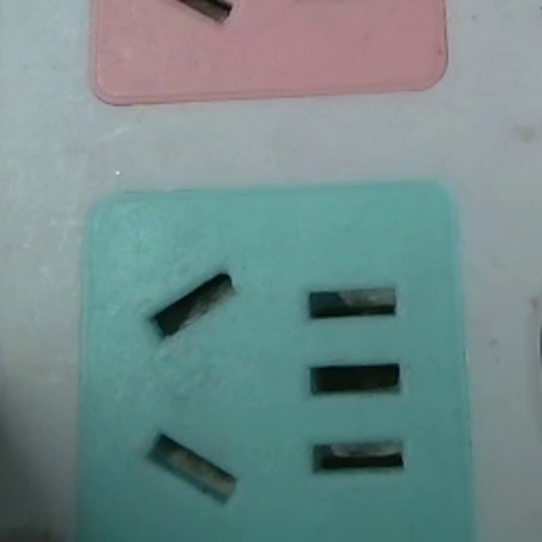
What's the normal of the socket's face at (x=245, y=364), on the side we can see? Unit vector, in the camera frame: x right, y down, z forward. x=-0.21, y=0.08, z=-0.97
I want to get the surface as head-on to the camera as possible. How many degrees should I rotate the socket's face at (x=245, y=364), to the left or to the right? Turn it 14 deg to the right
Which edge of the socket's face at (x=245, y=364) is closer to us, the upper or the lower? The upper edge
